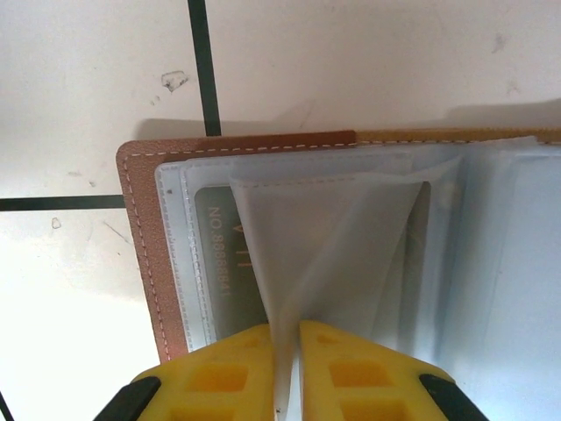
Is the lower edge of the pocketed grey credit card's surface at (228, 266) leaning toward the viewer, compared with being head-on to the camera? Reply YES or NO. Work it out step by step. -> Normal (right, down, forward): (-0.12, 0.36, -0.92)
Result: NO
